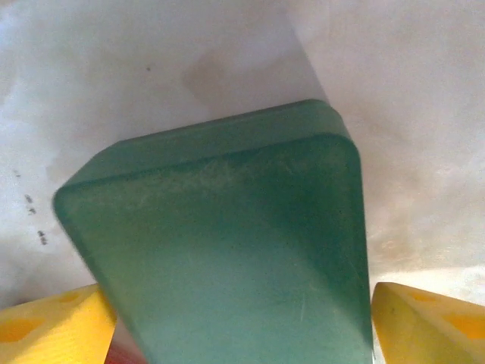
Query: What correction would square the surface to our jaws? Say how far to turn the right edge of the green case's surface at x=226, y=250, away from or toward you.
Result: turn it away from me by 3 deg
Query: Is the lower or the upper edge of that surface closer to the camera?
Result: the upper edge
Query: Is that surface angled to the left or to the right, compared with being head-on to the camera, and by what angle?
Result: to the left by 7 deg
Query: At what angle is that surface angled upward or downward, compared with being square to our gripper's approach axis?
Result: downward by 1 deg
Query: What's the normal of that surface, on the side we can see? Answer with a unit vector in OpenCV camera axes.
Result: (-0.05, 0.44, -0.90)
